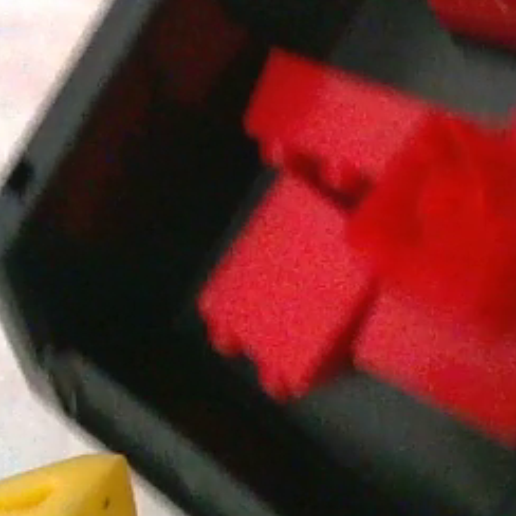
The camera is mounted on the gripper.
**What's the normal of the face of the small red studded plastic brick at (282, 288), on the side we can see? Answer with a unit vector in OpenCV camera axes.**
(-0.42, -0.04, -0.91)

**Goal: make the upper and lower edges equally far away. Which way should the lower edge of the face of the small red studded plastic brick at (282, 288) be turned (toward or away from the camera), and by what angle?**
0°

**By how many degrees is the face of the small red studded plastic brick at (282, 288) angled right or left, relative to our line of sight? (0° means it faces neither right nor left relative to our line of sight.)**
Left by 23°

